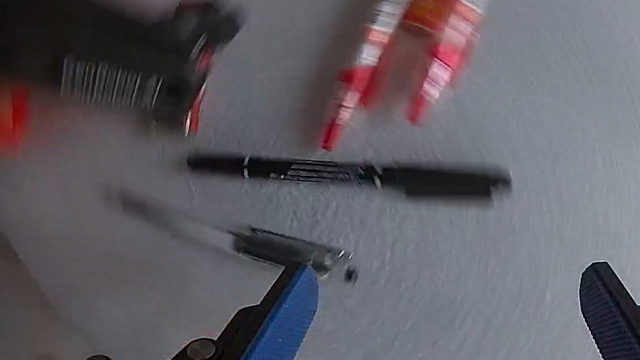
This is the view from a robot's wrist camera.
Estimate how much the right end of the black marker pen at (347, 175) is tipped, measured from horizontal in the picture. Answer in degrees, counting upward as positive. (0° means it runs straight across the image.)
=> -5
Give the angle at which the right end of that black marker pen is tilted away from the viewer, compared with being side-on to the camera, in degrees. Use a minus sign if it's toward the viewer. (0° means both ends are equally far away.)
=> -14
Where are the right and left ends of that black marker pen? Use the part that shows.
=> (511, 188) and (185, 160)
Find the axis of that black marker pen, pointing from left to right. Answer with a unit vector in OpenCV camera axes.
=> (0.96, 0.08, -0.26)
